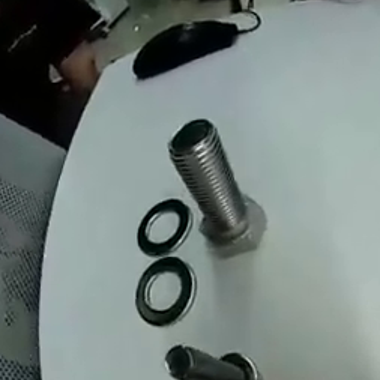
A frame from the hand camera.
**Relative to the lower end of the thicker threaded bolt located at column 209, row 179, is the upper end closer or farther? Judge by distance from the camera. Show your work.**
Ends: upper column 184, row 124; lower column 236, row 234
Axis, lower to upper (right, down, forward): (-0.39, -0.65, -0.65)
Result: Closer.

